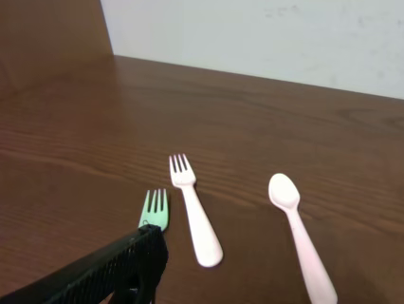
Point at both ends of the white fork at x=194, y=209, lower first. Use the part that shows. x=213, y=266 and x=176, y=154
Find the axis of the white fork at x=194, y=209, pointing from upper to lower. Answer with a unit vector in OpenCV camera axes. x=0.23, y=0.53, z=-0.81
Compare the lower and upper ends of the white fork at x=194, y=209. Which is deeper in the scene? Upper.
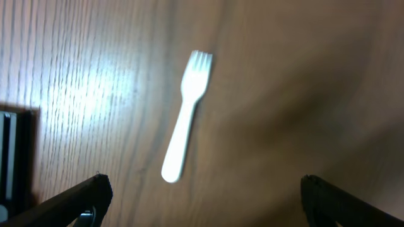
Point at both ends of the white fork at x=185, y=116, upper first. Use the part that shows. x=202, y=51 and x=168, y=182
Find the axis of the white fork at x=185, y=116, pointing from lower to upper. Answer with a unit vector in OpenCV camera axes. x=0.26, y=-0.96, z=-0.13
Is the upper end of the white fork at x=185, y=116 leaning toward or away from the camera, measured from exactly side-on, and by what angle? Toward by 11°.
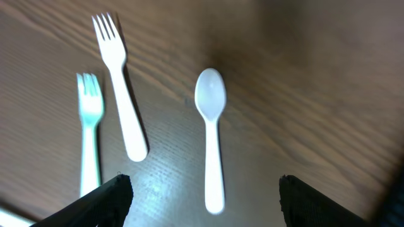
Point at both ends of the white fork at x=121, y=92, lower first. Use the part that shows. x=140, y=161 and x=101, y=14
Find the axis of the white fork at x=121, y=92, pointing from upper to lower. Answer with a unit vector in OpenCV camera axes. x=0.25, y=0.97, z=0.02
